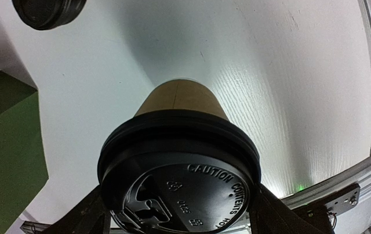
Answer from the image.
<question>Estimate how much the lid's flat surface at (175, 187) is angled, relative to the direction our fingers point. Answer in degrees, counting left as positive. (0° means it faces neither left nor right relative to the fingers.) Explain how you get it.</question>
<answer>Normal (right, down, forward): [0.03, 0.39, -0.92]
Fingers: [-0.03, -0.54, 0.84]
Result: 0</answer>
